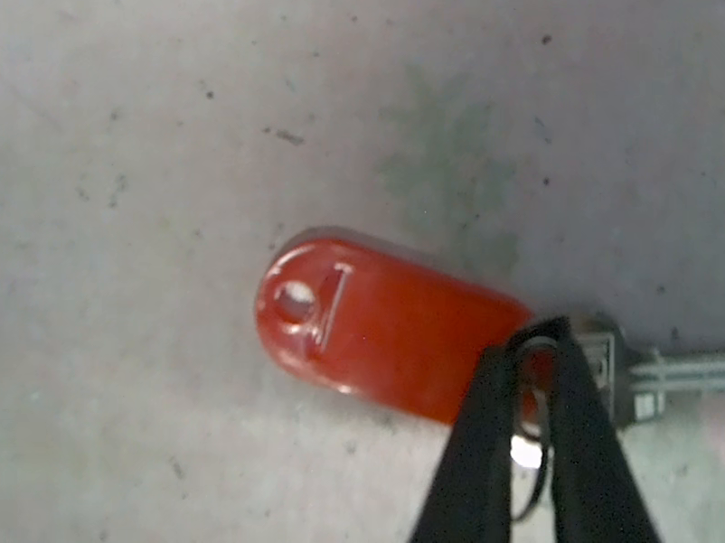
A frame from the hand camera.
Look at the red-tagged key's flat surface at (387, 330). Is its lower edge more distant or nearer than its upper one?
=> more distant
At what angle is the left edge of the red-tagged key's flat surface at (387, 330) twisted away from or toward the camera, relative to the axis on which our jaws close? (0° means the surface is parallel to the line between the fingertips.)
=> 0°
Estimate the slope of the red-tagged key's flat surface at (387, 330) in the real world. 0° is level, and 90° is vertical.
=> 4°
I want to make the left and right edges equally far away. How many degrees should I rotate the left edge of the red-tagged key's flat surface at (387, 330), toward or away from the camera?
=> turn it 12° toward the camera
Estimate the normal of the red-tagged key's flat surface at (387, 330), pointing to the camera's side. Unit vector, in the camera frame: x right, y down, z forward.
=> x=-0.23, y=0.40, z=-0.89
